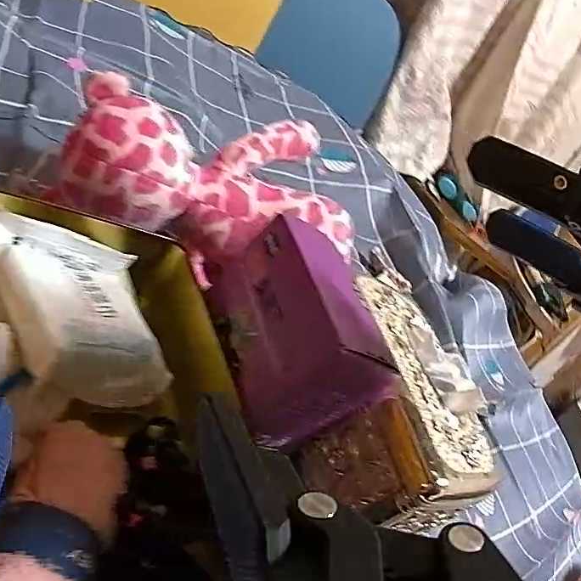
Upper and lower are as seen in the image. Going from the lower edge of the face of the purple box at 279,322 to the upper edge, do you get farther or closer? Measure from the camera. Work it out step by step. Normal (right, down, forward): (-0.66, -0.30, -0.68)
Result: farther
